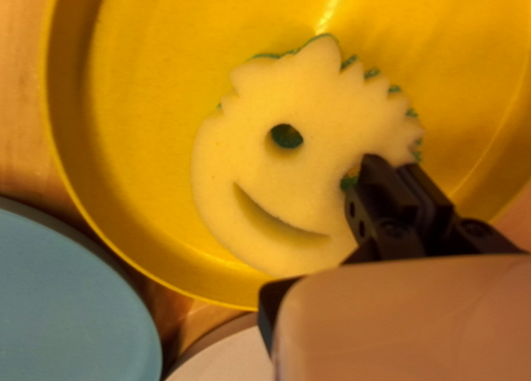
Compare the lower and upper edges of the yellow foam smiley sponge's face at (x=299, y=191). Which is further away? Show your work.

Normal (right, down, forward): [-0.03, 0.34, -0.94]
Result: Lower

